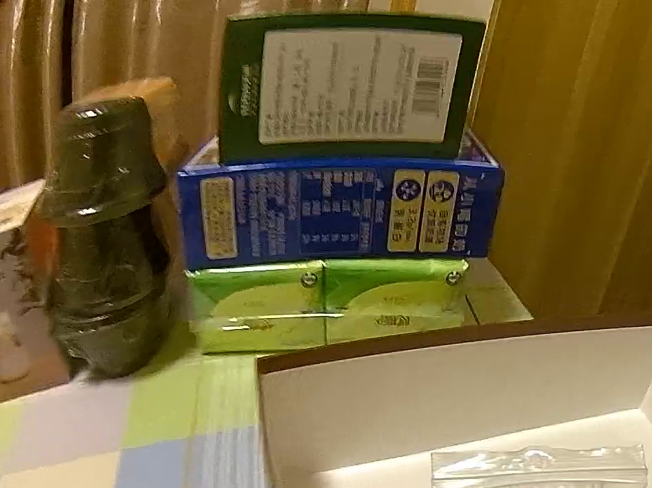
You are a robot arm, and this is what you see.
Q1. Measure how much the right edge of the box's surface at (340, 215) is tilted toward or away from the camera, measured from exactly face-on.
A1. 1° toward

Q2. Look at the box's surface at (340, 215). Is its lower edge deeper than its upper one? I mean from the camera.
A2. Yep

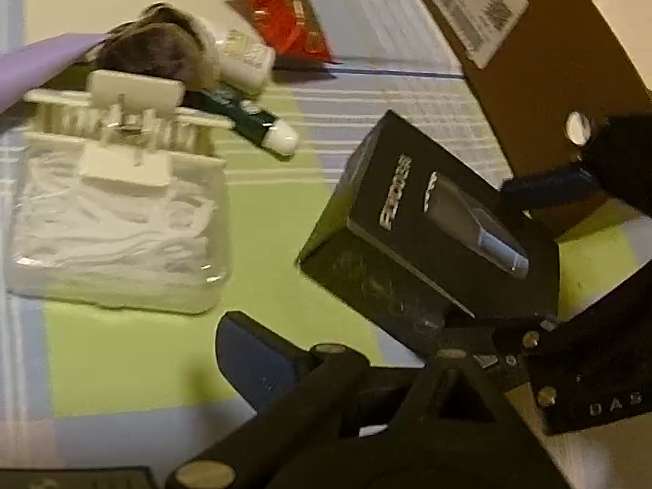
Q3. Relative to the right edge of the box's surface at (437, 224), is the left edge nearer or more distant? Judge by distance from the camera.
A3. Nearer

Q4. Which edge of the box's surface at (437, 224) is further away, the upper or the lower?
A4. Upper

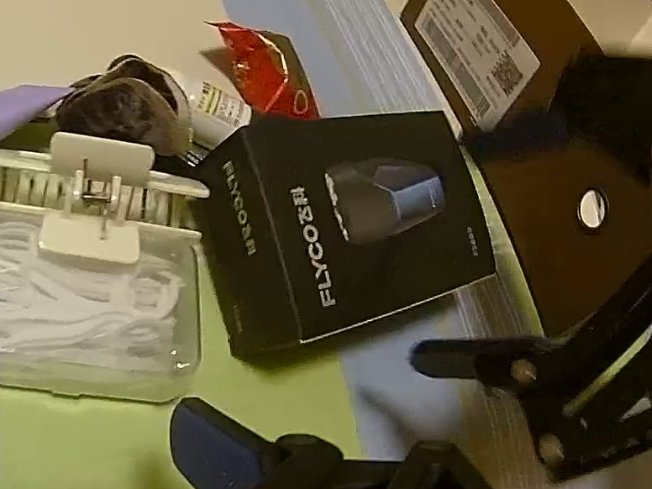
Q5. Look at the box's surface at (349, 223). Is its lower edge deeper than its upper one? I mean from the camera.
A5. Nope

